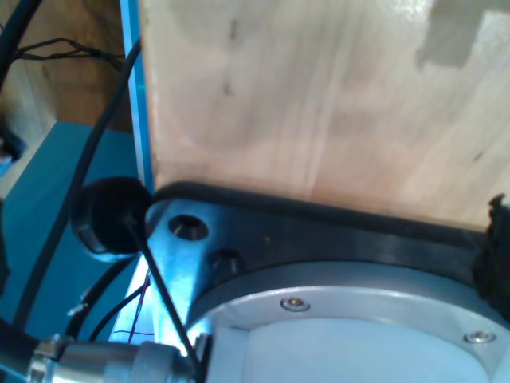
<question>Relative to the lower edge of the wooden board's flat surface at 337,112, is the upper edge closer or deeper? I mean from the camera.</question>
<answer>closer</answer>
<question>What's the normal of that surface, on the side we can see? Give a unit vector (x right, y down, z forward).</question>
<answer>[-0.13, 0.70, -0.70]</answer>
